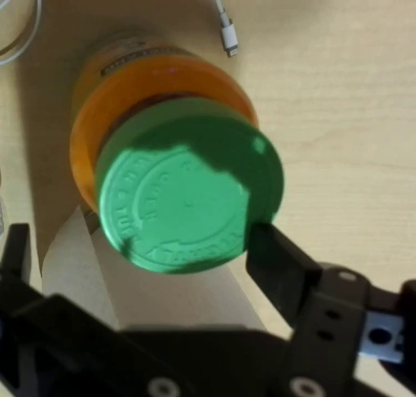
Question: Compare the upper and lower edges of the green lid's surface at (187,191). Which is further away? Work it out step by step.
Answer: Normal (right, down, forward): x=0.28, y=0.39, z=-0.88
Result: The lower edge

